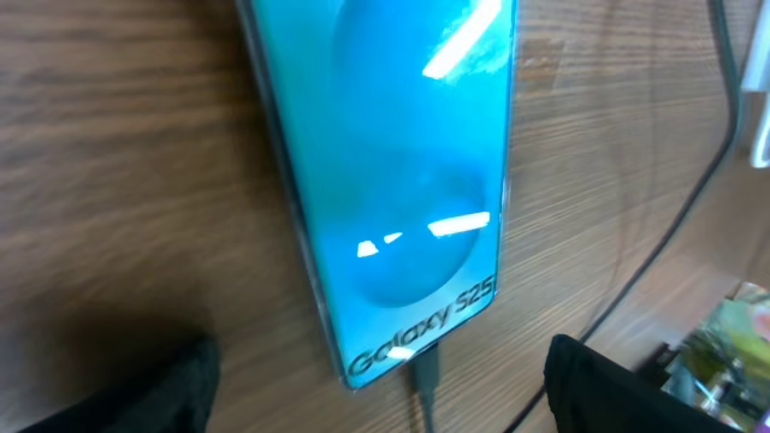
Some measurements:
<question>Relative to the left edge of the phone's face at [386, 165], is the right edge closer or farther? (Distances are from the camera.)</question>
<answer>farther</answer>
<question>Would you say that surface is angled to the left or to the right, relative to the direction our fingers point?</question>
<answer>right</answer>
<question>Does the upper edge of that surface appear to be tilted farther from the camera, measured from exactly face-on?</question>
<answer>nope</answer>
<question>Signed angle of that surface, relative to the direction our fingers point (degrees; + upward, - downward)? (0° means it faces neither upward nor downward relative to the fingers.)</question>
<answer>-3</answer>
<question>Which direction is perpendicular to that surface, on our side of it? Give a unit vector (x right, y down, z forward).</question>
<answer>[0.57, 0.40, -0.72]</answer>
